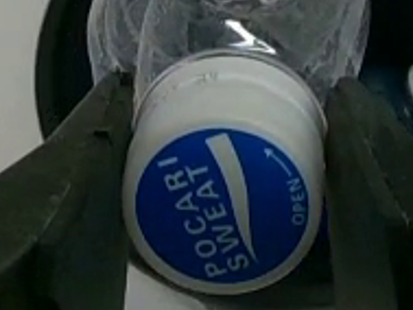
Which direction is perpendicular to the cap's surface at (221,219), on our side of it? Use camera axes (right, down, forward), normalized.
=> [-0.03, 0.33, -0.94]
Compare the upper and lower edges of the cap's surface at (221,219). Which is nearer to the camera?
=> upper
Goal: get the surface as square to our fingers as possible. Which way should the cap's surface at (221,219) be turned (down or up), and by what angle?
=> turn it 42° down
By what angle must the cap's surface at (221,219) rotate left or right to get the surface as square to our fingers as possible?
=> 0°
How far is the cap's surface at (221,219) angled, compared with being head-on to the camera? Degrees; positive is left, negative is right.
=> 1
